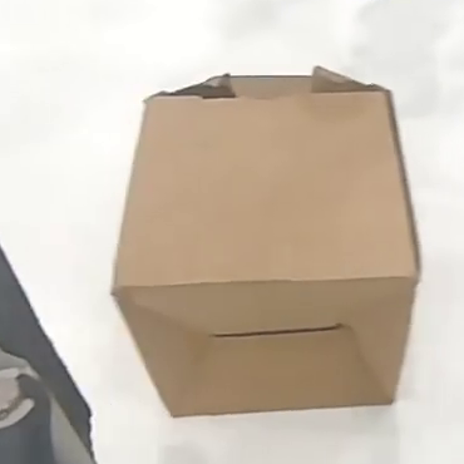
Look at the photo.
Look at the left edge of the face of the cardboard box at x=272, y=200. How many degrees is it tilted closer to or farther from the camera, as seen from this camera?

5 degrees farther from the camera

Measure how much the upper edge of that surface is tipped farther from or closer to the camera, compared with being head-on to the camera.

42 degrees farther from the camera

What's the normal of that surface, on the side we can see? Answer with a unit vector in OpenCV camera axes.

[-0.12, -0.62, -0.77]

